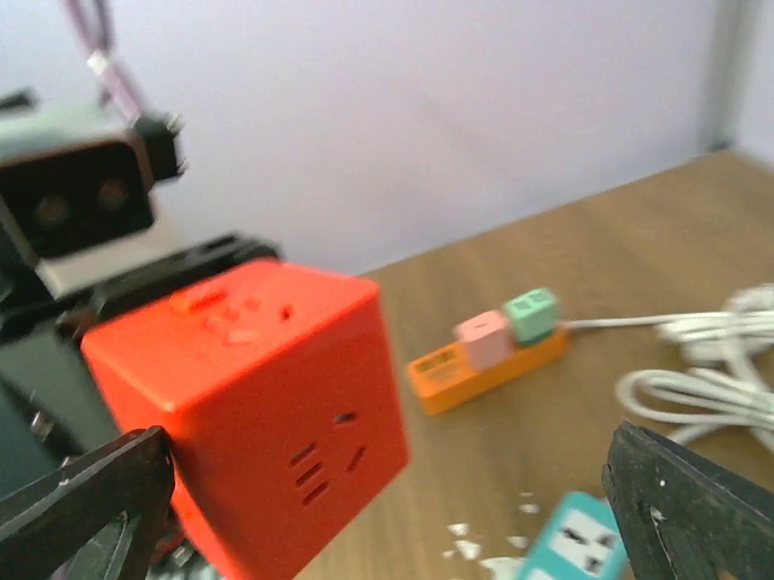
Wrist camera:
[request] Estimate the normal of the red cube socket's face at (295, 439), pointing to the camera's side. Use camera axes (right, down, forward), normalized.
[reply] (0.72, 0.18, -0.68)
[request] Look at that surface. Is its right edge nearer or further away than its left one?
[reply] Further away.
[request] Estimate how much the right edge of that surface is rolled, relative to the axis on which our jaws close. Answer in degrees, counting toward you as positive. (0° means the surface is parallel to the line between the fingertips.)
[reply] -46
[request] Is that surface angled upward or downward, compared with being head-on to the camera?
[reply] Down.
